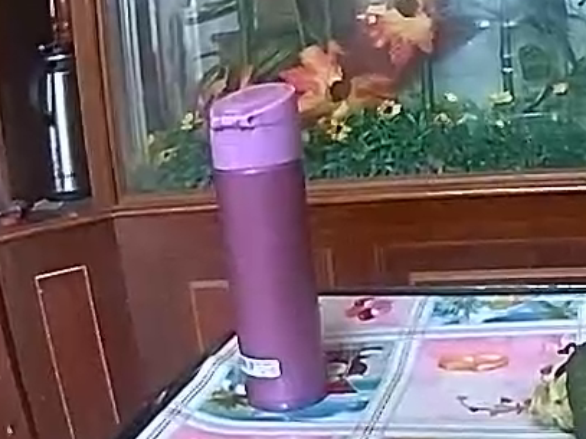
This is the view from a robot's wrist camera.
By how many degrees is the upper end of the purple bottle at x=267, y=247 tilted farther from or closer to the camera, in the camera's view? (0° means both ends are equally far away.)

Closer by 14°.

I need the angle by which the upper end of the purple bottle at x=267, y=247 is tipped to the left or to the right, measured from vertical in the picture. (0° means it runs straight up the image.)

Left by 7°.

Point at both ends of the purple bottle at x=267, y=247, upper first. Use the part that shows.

x=252, y=85 and x=289, y=409

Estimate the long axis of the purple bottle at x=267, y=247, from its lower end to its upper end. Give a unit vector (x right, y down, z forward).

x=-0.11, y=-0.97, z=-0.21

